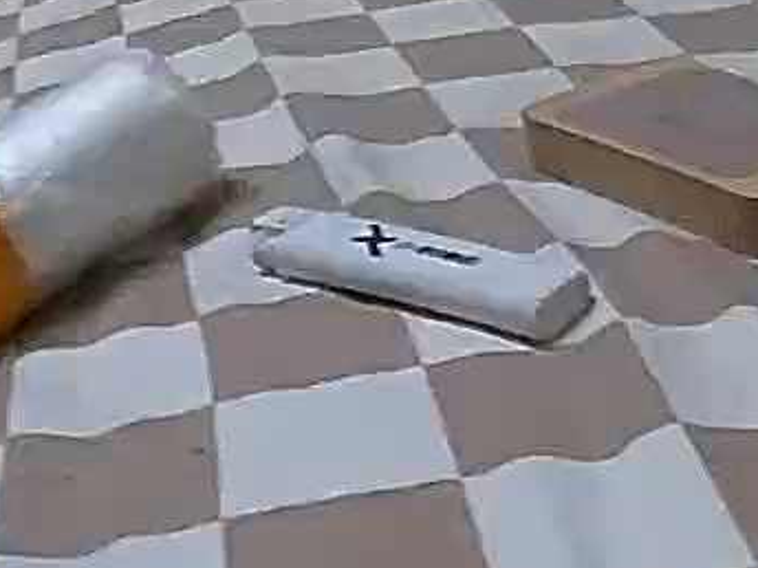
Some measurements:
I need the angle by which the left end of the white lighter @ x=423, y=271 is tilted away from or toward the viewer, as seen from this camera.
35 degrees away
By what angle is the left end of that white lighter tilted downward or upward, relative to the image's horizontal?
13 degrees up
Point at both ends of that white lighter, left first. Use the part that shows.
x=253, y=236 and x=590, y=315
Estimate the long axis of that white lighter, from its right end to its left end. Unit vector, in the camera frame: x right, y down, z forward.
[-0.79, -0.16, 0.60]
